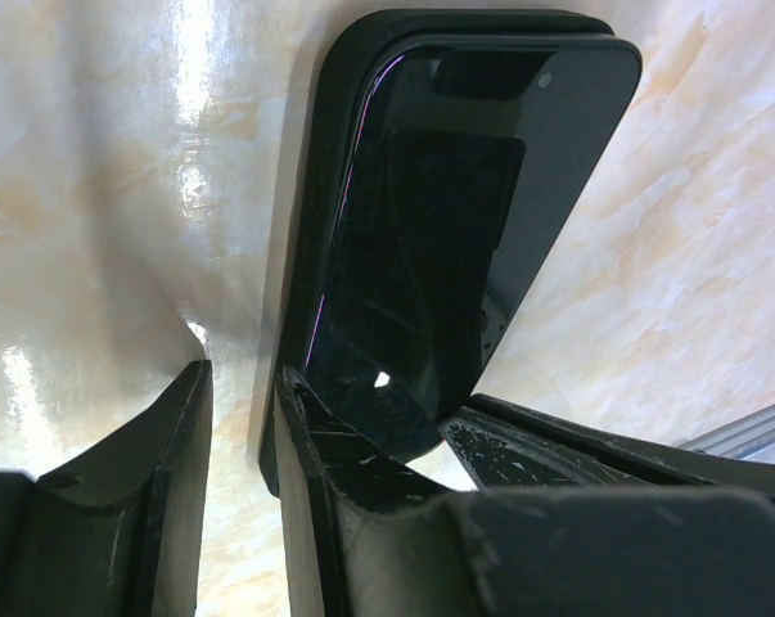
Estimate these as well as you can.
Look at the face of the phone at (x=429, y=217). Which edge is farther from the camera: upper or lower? lower
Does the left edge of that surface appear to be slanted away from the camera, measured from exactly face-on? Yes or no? no
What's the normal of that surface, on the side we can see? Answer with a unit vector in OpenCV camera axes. x=0.50, y=0.62, z=-0.61
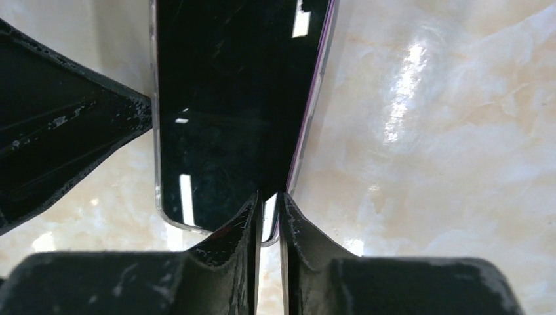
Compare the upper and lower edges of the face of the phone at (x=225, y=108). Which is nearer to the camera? upper
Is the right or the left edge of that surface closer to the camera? right
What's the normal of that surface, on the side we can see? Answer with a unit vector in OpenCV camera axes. x=-0.12, y=0.39, z=-0.91
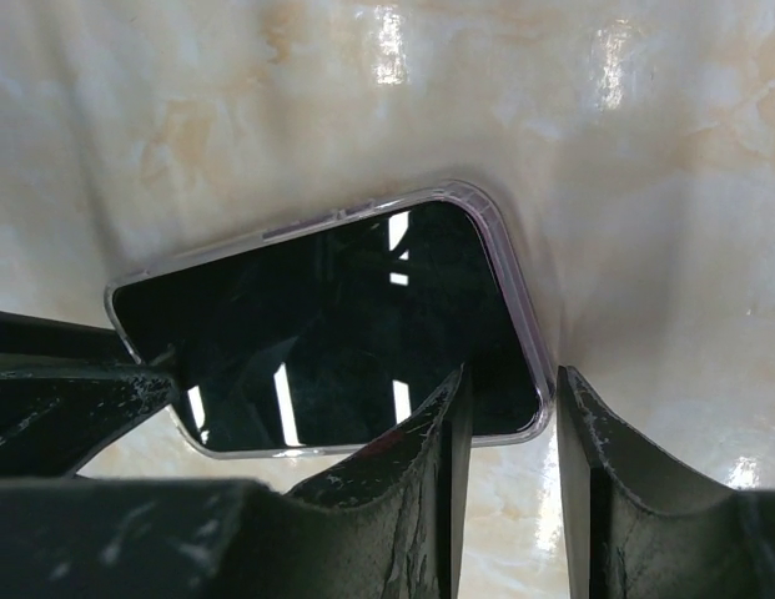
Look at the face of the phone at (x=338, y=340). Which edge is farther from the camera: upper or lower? lower
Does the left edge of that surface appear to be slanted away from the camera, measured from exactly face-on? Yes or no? yes
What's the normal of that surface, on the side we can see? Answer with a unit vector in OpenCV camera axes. x=-0.51, y=0.38, z=-0.77
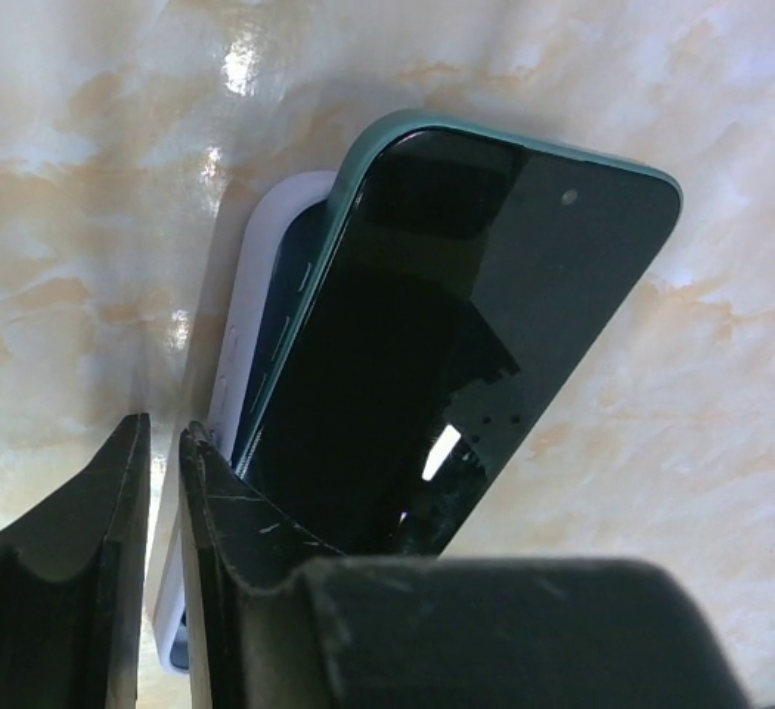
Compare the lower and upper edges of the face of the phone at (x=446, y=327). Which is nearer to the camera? upper
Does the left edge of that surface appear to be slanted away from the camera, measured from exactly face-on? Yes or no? no
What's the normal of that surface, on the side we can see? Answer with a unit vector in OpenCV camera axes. x=0.41, y=0.54, z=-0.74
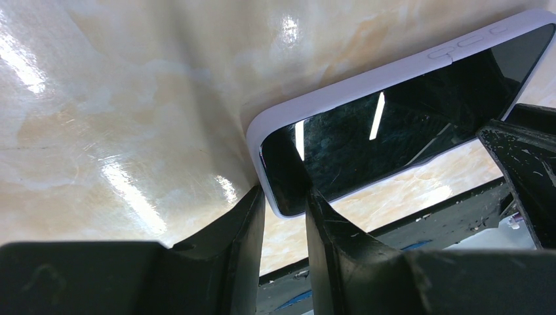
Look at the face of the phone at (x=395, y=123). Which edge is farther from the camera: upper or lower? lower
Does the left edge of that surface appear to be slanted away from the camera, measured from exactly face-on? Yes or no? no
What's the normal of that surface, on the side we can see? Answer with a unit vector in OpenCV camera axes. x=0.33, y=0.69, z=-0.64
